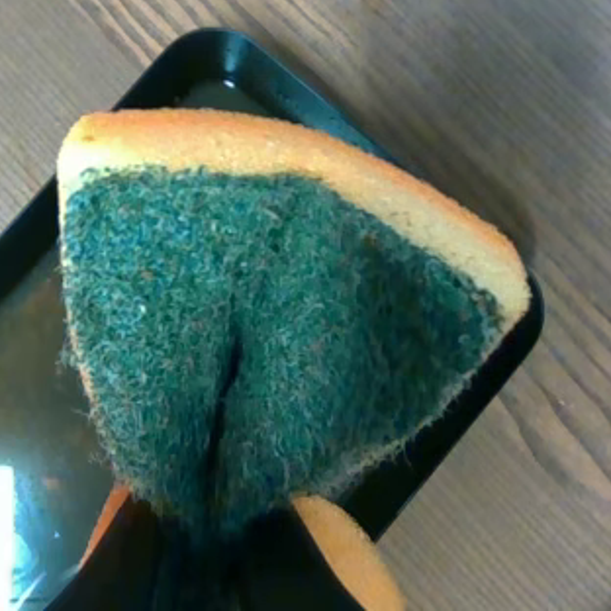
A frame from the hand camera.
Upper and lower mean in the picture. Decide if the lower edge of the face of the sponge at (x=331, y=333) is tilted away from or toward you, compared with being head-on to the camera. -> away from me
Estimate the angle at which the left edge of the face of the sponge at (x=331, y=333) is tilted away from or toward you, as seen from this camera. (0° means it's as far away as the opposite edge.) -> 0 degrees
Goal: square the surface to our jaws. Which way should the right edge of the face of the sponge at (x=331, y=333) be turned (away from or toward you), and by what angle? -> turn it 10 degrees away from me
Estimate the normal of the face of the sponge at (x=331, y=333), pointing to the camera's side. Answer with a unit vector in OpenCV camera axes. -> [-0.03, 0.15, -0.99]
